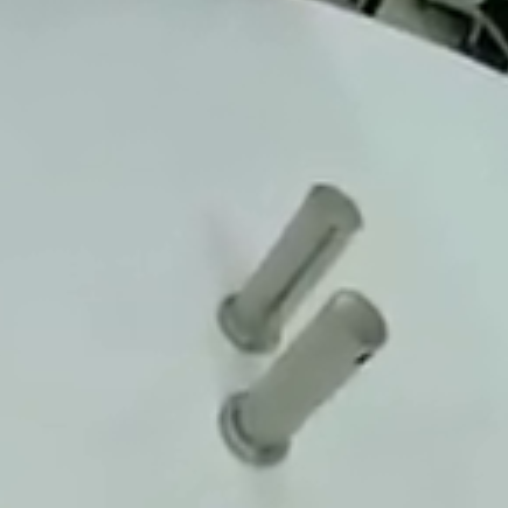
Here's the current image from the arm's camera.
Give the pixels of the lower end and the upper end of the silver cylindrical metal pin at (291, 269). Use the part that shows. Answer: (233, 342) and (346, 195)
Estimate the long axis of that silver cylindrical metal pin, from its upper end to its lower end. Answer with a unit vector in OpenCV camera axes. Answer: x=-0.49, y=0.66, z=0.57
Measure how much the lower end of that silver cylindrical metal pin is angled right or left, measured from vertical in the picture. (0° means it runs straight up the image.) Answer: 37 deg left
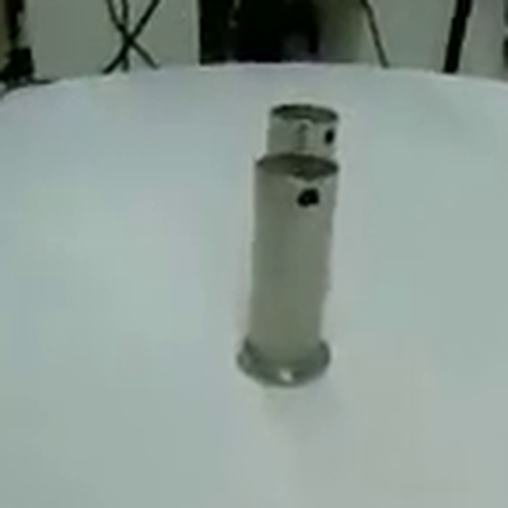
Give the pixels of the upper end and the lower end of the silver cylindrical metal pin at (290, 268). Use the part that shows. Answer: (299, 156) and (280, 381)
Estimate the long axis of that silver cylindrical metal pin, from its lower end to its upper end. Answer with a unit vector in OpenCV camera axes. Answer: x=0.04, y=-0.88, z=-0.48
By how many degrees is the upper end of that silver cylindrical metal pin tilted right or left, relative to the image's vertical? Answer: 5 deg right
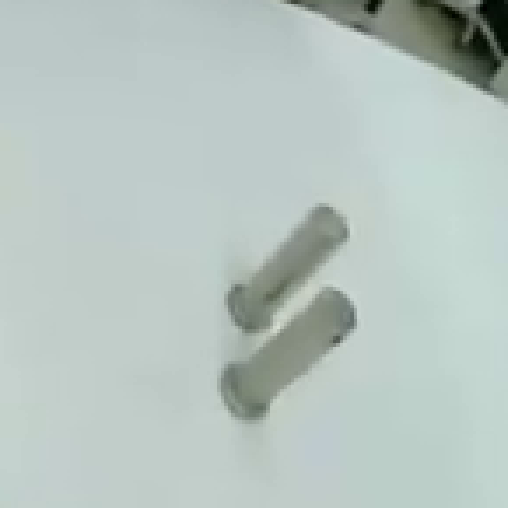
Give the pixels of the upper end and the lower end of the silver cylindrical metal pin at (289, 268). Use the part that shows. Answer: (340, 214) and (237, 319)
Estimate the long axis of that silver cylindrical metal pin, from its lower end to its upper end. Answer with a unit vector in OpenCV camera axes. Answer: x=0.58, y=-0.58, z=-0.57
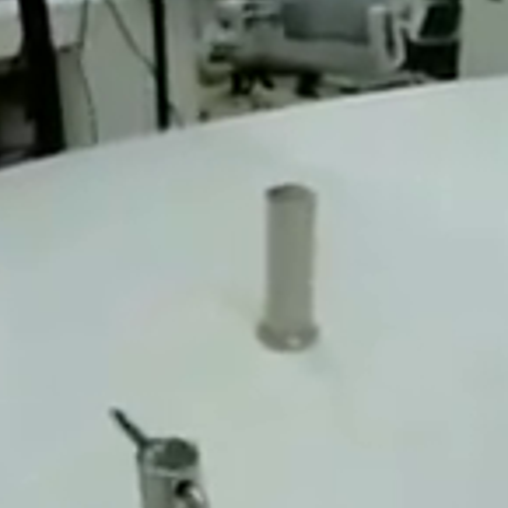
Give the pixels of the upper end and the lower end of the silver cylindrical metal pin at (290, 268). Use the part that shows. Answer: (291, 187) and (288, 349)
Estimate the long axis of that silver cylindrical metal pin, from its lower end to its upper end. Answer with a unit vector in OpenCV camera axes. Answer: x=0.00, y=-0.92, z=-0.40
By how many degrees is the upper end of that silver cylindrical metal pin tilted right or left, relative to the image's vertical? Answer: 1 deg right
